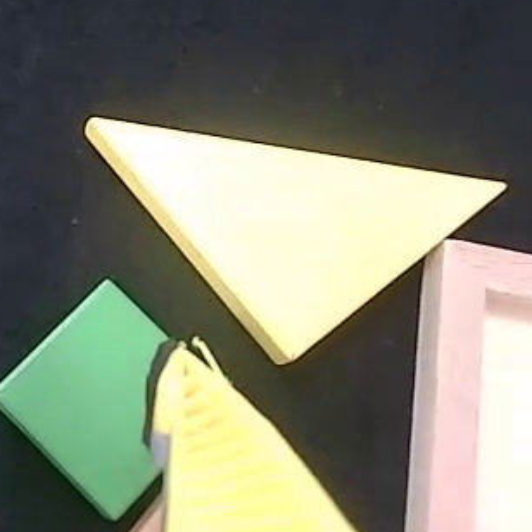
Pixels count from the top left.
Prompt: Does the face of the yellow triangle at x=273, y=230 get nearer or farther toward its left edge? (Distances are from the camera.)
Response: Nearer

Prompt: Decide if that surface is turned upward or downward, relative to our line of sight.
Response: Upward

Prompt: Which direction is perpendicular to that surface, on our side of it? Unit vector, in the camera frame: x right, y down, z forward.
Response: x=0.36, y=-0.29, z=-0.89

